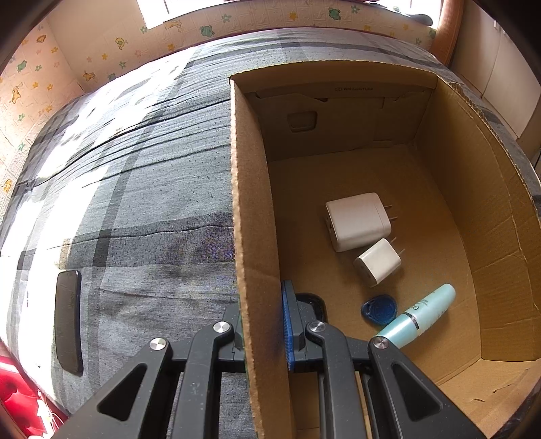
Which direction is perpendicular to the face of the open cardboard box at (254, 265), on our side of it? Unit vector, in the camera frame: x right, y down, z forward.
x=0.92, y=-0.27, z=-0.30
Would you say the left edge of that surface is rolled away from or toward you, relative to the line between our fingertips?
Toward
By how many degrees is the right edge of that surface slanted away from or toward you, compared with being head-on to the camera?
65 degrees away
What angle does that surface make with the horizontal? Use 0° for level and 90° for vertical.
73 degrees
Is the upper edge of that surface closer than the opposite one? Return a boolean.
False
